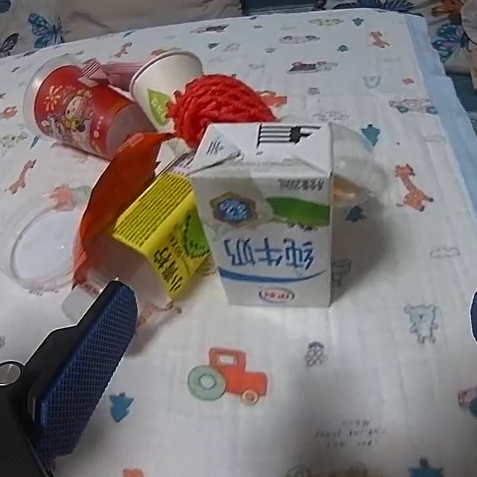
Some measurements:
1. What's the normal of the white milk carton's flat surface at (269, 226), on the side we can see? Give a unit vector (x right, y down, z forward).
[-0.17, 0.76, -0.63]
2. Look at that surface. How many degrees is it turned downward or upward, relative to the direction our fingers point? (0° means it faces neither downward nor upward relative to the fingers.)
25° downward.
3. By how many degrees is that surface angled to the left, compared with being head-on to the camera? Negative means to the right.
10
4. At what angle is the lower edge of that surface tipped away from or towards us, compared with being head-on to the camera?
48° away from us.
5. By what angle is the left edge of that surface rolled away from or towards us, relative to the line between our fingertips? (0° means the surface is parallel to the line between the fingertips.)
3° away from us.
